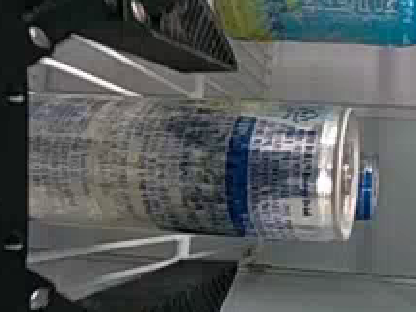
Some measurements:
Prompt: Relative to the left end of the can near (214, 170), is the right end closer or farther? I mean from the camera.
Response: Closer.

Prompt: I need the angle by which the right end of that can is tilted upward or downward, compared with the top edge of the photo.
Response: 3° down.

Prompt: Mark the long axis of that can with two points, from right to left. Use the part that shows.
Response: (359, 178) and (27, 160)

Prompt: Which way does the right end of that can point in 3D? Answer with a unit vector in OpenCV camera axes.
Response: [0.90, 0.05, -0.43]

